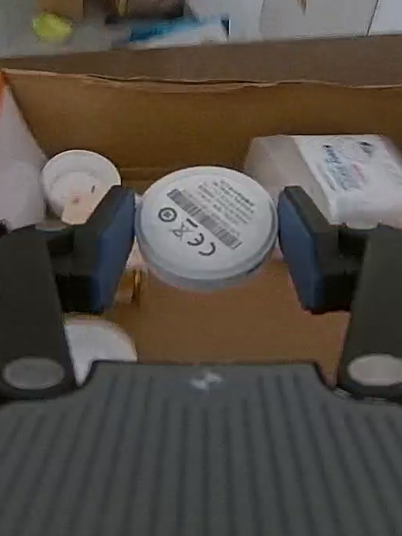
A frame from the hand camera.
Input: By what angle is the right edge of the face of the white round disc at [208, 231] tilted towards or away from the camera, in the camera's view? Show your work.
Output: Normal (right, down, forward): x=-0.01, y=-0.55, z=-0.83
Result: 0 degrees
